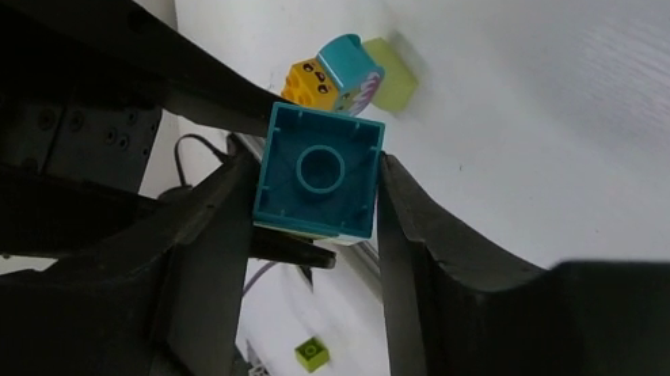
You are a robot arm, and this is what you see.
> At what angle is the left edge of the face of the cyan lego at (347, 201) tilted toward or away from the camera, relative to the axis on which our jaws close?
toward by 3°
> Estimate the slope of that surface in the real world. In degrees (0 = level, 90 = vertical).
70°
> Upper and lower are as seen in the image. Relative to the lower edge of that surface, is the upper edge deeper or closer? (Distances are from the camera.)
deeper
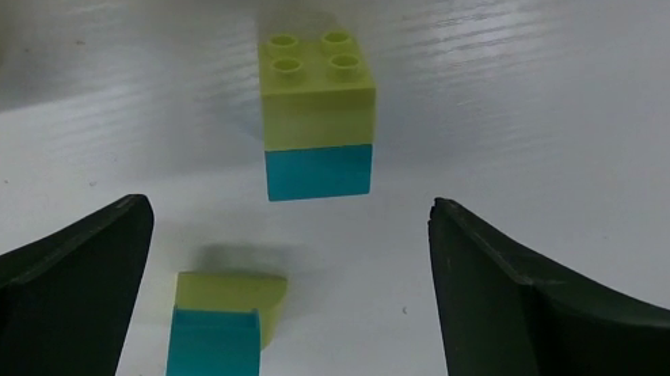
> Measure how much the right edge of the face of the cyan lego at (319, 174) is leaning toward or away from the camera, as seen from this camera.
away by 10°
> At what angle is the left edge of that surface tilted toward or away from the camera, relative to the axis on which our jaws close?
toward by 7°
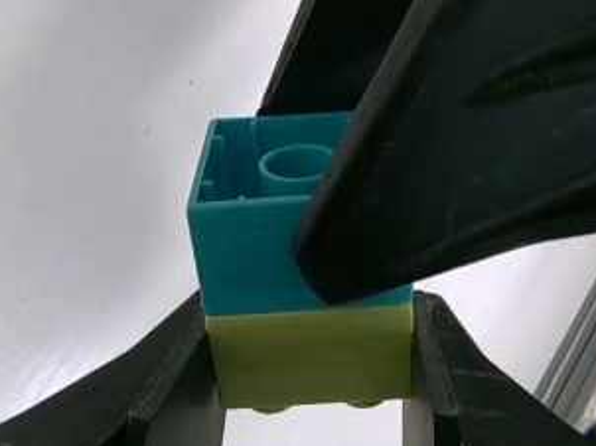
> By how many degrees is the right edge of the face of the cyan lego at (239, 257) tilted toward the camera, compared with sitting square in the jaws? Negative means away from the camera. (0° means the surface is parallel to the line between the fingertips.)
1
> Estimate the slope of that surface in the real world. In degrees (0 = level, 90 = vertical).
42°
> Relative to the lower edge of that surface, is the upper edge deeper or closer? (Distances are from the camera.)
closer
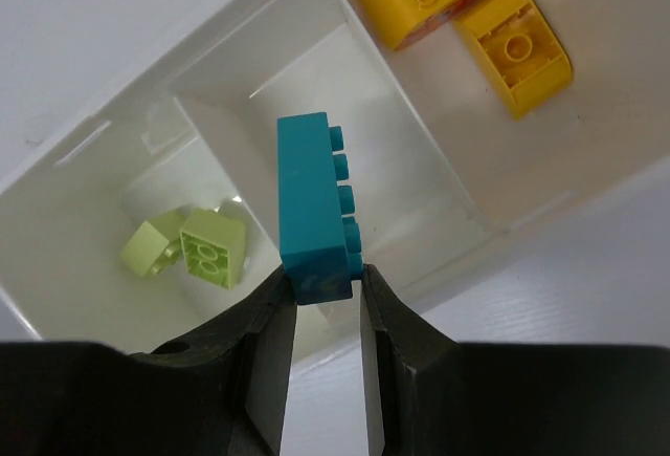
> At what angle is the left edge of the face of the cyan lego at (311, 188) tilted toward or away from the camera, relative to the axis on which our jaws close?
away by 5°
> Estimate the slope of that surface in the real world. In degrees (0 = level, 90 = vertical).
51°
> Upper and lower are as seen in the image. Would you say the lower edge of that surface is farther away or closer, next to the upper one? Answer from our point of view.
closer
